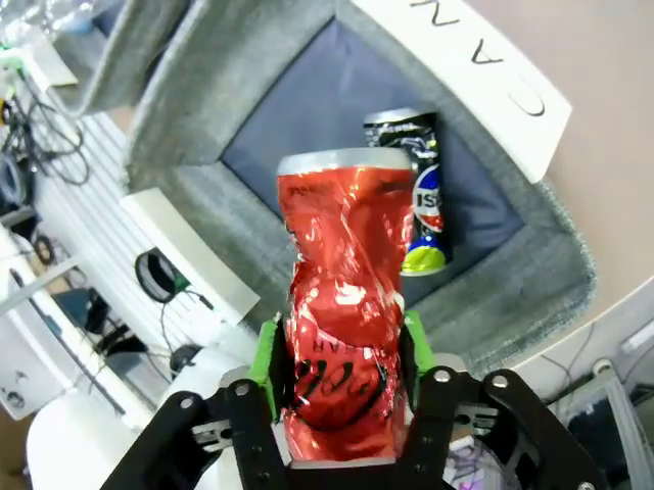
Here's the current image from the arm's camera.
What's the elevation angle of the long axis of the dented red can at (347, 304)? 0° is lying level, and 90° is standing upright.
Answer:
20 degrees
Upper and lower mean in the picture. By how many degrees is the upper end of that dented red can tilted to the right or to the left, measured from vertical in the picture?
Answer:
right by 2 degrees
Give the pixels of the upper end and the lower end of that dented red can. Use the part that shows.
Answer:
(352, 147) and (339, 462)
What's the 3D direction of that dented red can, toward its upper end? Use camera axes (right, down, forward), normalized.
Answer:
[0.03, -1.00, -0.04]
